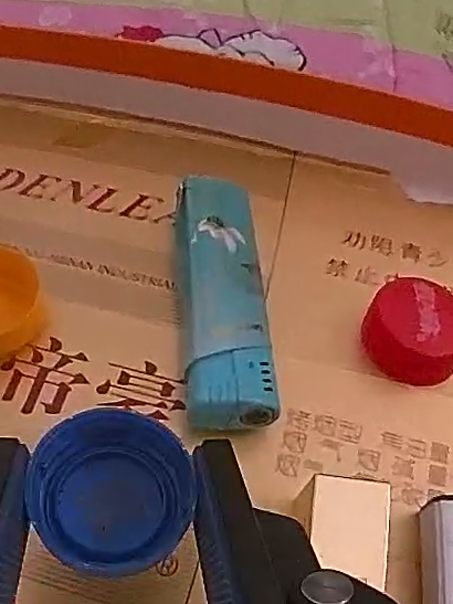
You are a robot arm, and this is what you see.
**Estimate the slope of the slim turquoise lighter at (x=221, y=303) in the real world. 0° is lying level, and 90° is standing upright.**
2°

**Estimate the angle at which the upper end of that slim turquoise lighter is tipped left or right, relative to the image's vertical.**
5° left

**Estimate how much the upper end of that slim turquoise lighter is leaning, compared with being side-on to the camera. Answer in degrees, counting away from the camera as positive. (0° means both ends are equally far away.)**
41

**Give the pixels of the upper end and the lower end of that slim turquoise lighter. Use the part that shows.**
(x=208, y=174) and (x=231, y=432)

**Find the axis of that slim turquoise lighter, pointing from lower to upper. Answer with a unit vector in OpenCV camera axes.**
(-0.07, -0.77, 0.63)

